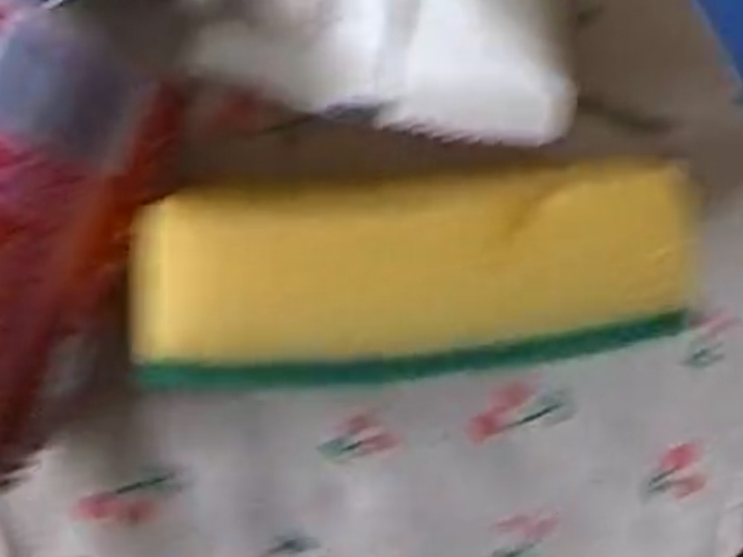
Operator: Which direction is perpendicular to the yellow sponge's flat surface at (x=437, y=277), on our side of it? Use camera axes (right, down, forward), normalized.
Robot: [0.14, 0.01, -0.99]
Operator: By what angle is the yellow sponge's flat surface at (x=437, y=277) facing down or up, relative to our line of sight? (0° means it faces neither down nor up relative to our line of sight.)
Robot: 1° down
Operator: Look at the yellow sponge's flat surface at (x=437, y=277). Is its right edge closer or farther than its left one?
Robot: farther
